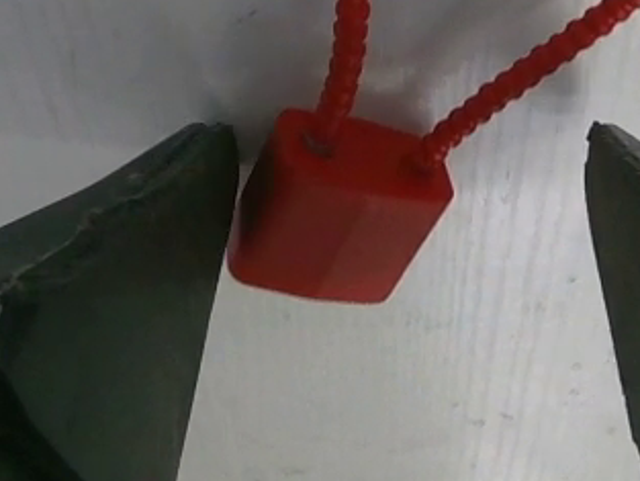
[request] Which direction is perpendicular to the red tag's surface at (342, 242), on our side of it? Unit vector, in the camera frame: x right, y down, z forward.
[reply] (0.08, 0.73, -0.68)
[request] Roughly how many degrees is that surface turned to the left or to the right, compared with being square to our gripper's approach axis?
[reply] 11° to the right
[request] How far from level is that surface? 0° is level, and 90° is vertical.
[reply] 4°
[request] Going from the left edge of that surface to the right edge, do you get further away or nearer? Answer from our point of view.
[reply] further away
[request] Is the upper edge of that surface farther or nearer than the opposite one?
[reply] nearer
